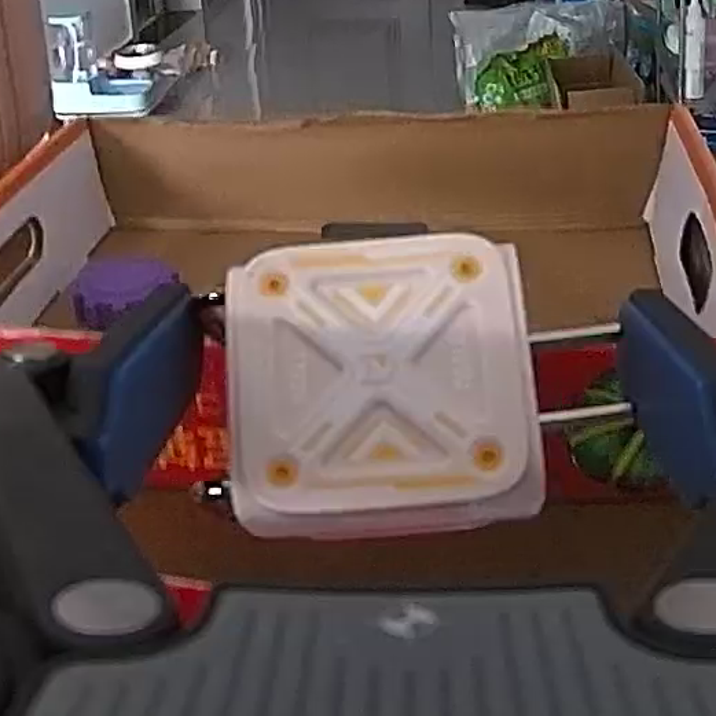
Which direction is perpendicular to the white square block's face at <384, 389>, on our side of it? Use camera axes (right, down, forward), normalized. (-0.04, -0.35, -0.94)
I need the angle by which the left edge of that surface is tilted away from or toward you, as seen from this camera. Away from me by 1 deg.
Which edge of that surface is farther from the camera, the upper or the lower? The upper edge.
